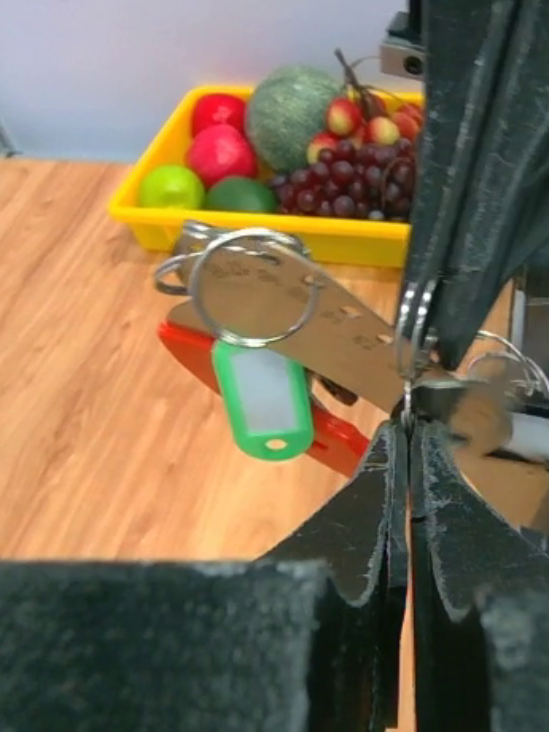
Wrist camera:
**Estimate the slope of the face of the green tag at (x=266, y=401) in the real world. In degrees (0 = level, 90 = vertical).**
74 degrees.

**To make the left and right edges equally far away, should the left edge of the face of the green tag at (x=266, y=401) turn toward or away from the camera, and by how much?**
Turn it 3 degrees toward the camera.

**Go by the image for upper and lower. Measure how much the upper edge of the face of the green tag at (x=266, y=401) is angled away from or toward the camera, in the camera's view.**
37 degrees toward the camera.

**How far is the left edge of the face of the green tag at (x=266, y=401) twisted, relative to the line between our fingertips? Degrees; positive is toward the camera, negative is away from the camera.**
8

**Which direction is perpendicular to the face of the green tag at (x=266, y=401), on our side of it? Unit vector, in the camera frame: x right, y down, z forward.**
[-0.03, 0.56, -0.83]

